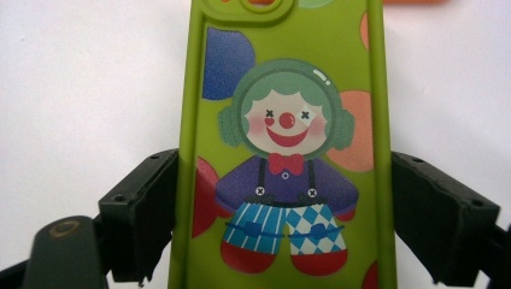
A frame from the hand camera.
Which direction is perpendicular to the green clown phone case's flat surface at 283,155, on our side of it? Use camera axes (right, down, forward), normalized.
x=-0.01, y=-0.18, z=-0.98
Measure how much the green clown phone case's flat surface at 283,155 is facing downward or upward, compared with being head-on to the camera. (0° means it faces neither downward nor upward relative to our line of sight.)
8 degrees up
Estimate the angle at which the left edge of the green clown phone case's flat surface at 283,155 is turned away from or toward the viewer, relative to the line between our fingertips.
1 degree away
